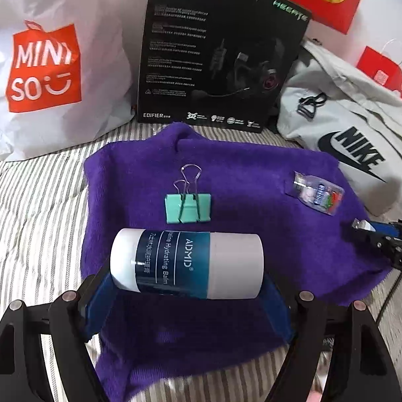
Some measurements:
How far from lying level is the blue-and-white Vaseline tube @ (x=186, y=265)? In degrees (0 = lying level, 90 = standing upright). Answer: 9 deg
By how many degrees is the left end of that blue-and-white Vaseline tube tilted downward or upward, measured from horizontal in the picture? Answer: upward by 3 deg
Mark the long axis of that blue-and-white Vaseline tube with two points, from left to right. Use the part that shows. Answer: (x=110, y=258) and (x=263, y=266)
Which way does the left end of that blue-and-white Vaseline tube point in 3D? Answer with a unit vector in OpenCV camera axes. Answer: x=-1.00, y=-0.04, z=-0.02
